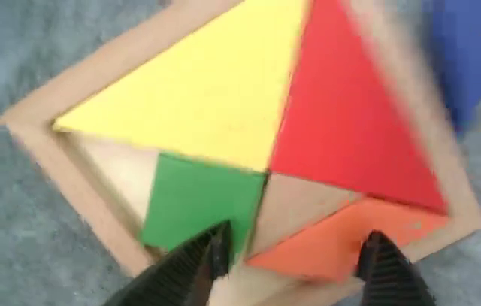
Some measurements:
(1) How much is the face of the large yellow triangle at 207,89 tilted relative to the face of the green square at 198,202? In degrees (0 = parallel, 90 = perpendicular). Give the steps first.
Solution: Normal (right, down, forward): [0.06, 0.21, -0.97]
Other normal: [0.04, 0.23, -0.97]
Result: 1 degree
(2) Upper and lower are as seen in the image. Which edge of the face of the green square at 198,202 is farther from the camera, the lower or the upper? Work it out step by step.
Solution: Normal (right, down, forward): [0.04, 0.23, -0.97]
Result: Lower
